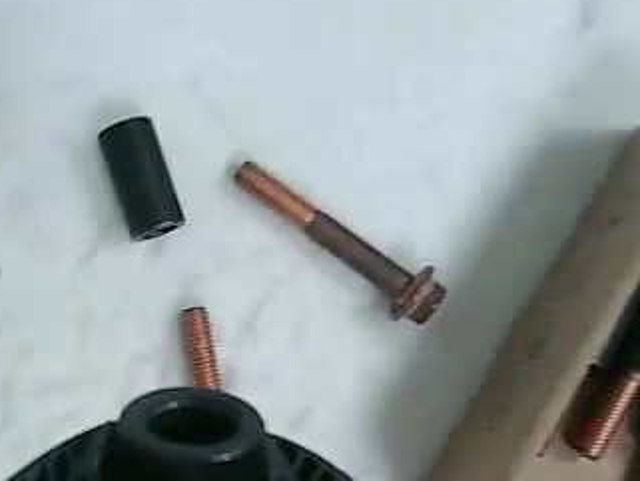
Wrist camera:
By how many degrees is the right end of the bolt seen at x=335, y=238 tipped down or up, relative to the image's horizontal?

down by 36 deg

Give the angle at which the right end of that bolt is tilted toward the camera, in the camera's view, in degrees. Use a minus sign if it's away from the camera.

-2

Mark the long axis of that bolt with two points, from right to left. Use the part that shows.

x=436, y=310 and x=236, y=167

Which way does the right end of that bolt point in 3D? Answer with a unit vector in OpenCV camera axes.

x=0.81, y=0.58, z=0.03

